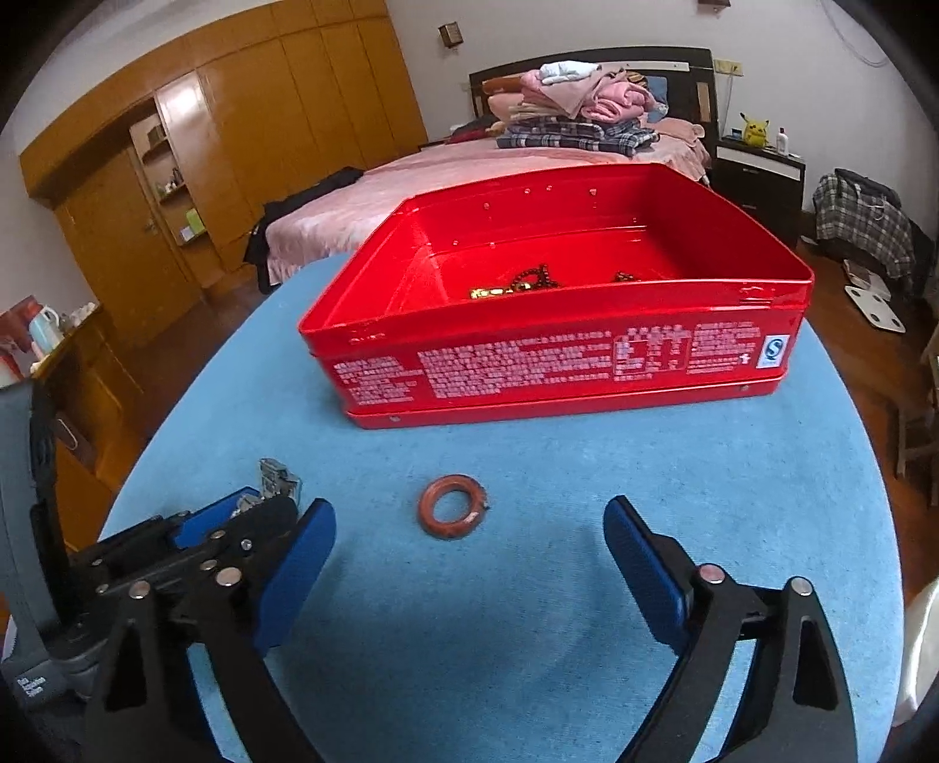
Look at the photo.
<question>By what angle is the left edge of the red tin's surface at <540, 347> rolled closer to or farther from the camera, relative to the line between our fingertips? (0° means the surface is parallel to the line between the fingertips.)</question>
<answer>6° farther from the camera.</answer>
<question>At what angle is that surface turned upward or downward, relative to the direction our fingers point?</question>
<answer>32° downward.</answer>
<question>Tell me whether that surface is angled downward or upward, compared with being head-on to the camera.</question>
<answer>Downward.</answer>
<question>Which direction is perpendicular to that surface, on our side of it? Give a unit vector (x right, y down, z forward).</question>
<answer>x=-0.11, y=0.69, z=-0.72</answer>
